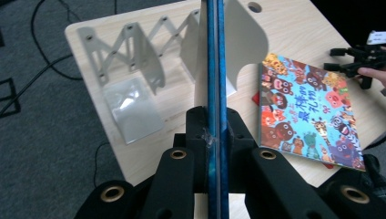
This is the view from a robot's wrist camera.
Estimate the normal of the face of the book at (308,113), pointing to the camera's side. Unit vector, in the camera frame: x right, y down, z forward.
(0.21, -0.41, -0.89)
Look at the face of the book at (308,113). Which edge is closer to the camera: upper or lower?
Lower
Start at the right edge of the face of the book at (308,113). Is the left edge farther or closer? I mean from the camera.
Closer
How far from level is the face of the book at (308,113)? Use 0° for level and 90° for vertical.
1 degree
